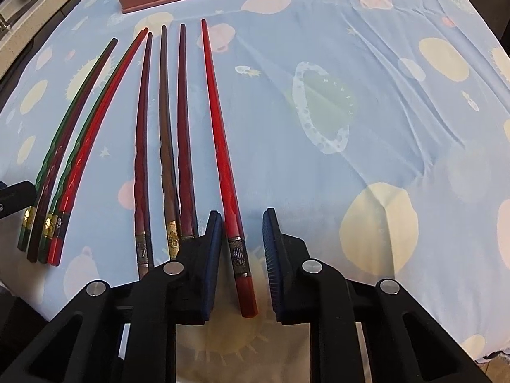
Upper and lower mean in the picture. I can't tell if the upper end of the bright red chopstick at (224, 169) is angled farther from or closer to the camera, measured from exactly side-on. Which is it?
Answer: farther from the camera
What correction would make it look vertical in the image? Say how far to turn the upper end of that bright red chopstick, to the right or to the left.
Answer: turn it 9 deg to the right
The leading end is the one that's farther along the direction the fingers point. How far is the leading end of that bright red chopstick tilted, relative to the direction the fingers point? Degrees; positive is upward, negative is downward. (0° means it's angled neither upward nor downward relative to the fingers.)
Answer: 45
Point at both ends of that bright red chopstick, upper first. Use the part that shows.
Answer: (203, 19) and (250, 318)
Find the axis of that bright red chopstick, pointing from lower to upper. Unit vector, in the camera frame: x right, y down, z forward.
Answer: [-0.19, -0.91, 0.37]
